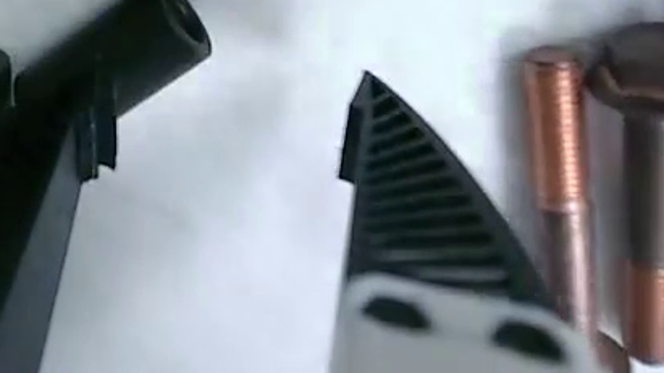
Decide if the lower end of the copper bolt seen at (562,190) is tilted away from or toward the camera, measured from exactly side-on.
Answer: away from the camera
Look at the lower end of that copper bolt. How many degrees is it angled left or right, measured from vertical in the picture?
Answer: 6 degrees right
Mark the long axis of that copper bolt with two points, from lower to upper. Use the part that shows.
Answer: (579,346) and (546,47)
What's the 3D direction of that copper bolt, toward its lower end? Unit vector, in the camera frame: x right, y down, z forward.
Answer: x=0.14, y=0.86, z=0.50
